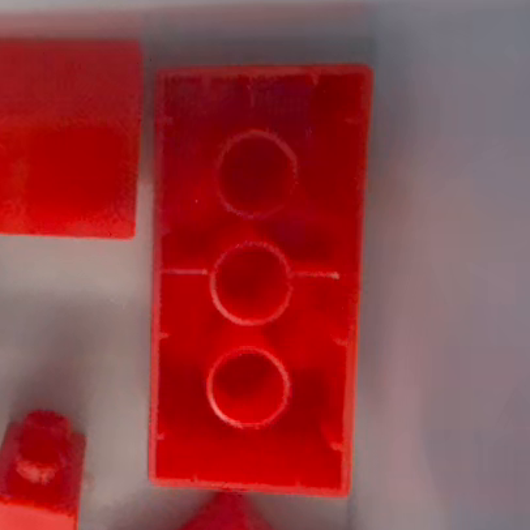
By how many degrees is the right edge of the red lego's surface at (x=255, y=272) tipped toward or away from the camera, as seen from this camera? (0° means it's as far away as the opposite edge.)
away by 4°
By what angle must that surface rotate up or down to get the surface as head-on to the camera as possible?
turn it up by 11°
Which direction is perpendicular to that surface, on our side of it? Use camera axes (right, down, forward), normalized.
(0.07, 0.18, -0.98)
